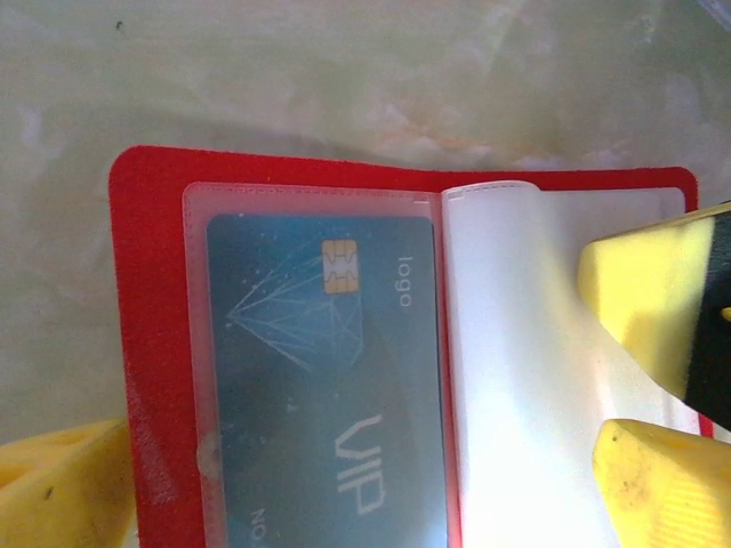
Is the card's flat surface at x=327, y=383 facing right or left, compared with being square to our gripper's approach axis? Right
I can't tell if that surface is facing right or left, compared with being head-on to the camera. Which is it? Right
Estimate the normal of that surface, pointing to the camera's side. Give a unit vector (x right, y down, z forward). (0.54, -0.01, -0.84)
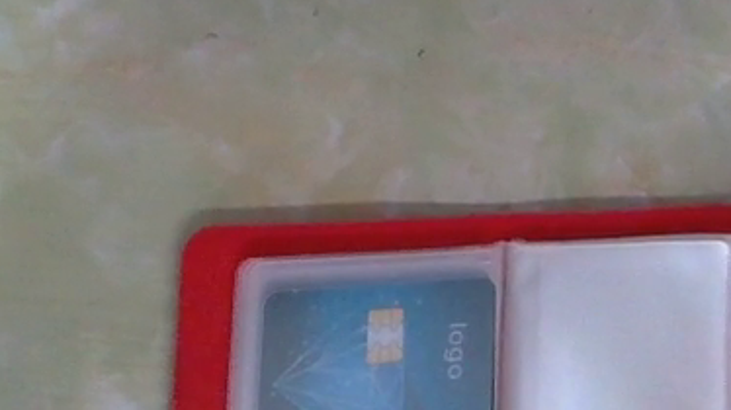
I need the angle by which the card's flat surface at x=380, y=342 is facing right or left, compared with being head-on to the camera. 23° right
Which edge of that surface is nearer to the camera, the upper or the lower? Upper
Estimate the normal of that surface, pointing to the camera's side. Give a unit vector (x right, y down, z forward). (0.36, 0.16, -0.92)
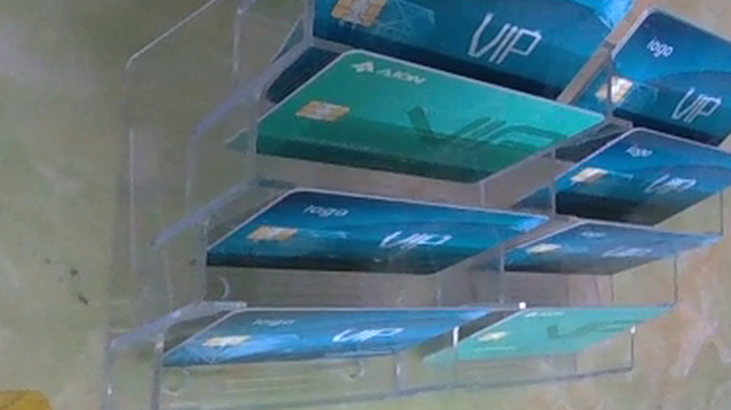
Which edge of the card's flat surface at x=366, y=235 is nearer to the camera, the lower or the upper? Upper
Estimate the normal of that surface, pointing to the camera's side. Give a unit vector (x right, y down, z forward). (0.15, 0.93, -0.34)
